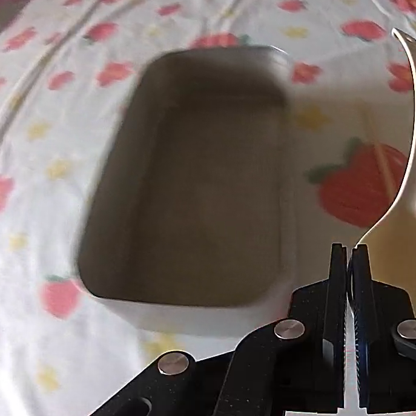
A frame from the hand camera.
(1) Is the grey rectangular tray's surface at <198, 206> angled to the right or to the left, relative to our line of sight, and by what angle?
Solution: Left by 16°.
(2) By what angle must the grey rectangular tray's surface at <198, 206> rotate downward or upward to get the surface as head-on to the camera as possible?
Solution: Turn it down by 33°.
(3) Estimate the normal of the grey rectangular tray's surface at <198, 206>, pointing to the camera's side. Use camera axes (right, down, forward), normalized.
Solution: [-0.21, -0.53, -0.82]
